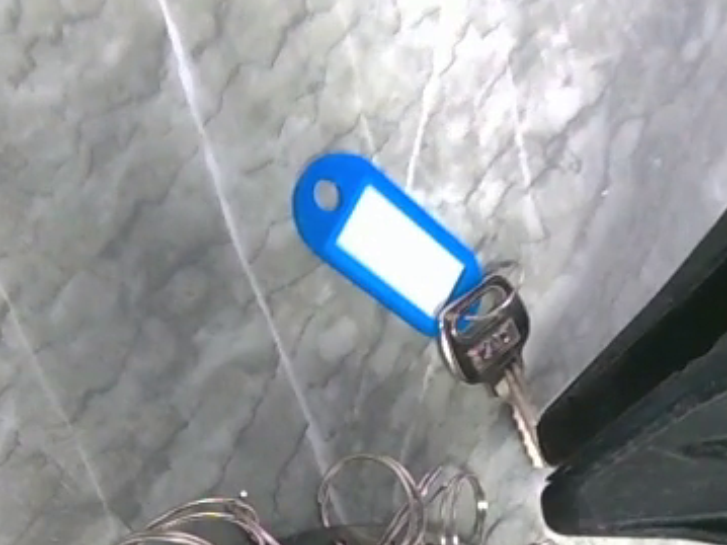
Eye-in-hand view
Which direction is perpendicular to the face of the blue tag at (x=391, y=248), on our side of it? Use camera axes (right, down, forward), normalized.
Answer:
(0.51, -0.03, -0.86)
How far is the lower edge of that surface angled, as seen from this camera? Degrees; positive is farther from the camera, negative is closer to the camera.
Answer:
-4
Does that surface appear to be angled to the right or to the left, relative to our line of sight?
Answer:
right
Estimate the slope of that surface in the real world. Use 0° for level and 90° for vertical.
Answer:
1°
